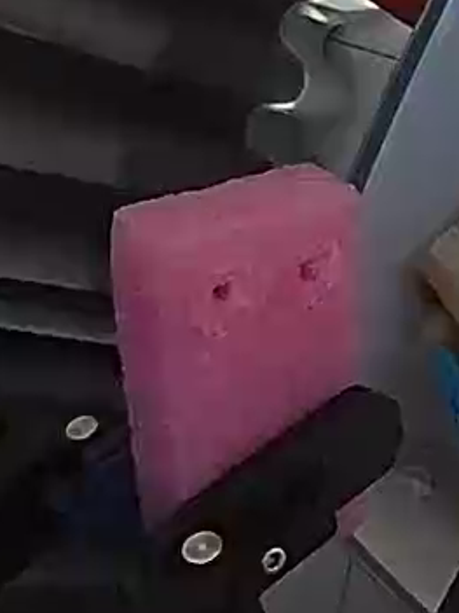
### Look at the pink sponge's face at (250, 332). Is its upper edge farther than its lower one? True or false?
False.

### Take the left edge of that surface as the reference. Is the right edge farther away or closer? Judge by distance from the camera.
Farther away.

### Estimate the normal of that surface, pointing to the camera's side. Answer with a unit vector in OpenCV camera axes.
x=0.51, y=0.29, z=-0.81

